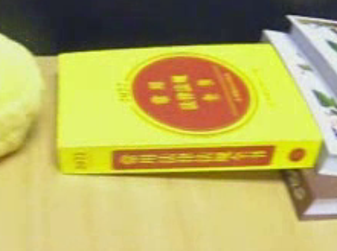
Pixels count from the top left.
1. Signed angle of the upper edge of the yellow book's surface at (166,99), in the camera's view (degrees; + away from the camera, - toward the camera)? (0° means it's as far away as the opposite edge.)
50
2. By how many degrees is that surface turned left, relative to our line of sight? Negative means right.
-3
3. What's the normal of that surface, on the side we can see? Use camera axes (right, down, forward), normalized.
x=0.05, y=-0.73, z=-0.68
